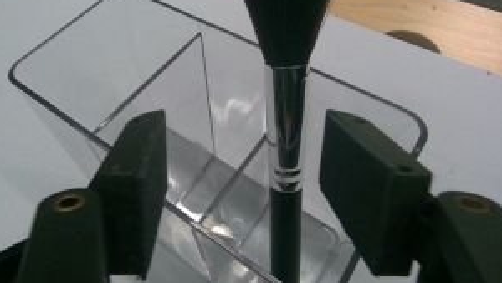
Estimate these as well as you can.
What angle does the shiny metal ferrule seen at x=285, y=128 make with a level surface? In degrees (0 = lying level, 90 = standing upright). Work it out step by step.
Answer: Ends: lower x=286, y=191; upper x=283, y=65
Axis, upper to lower (right, down, forward): [0.06, 0.86, 0.51]
Up: [0.02, -0.53, -0.85]
Result: 62°
